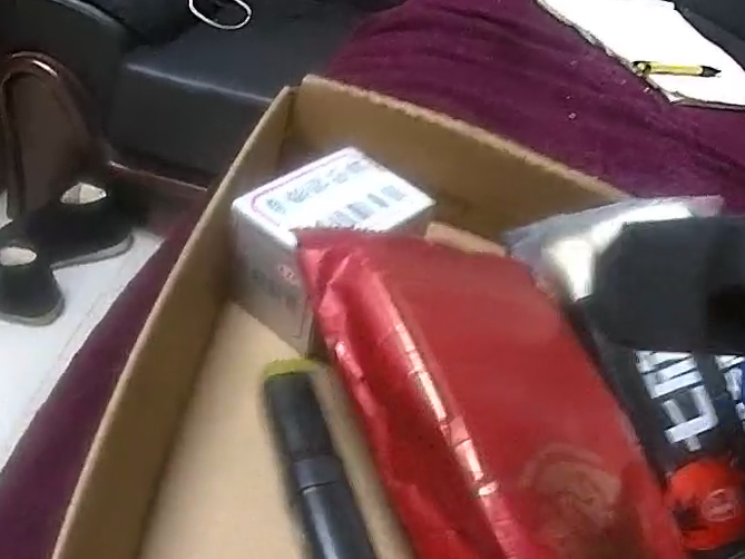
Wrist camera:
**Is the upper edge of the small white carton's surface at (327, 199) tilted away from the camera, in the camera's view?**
Yes

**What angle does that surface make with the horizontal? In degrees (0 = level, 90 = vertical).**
5°

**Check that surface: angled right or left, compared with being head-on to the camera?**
Right

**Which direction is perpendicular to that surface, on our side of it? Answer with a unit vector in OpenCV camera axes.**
(0.20, -0.72, -0.67)

